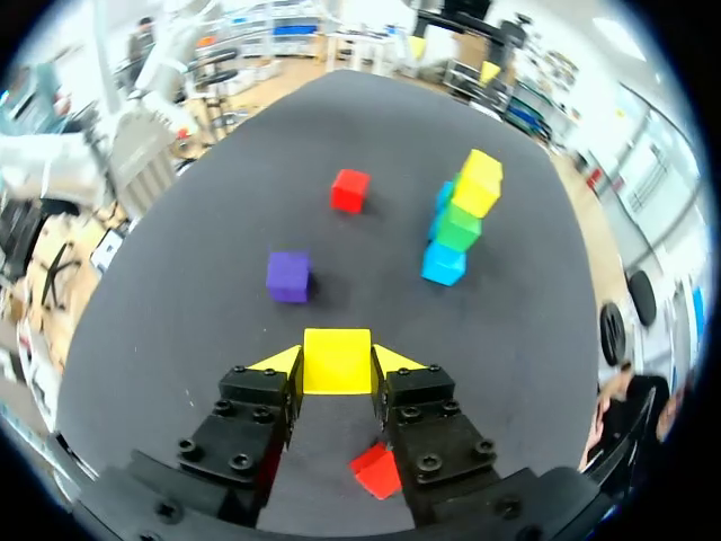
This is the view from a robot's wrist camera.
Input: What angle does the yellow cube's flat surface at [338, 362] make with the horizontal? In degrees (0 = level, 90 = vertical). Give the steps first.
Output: Normal (right, down, forward): x=0.12, y=-0.50, z=-0.85
Up: x=0.14, y=-0.46, z=-0.88
Result: 3°
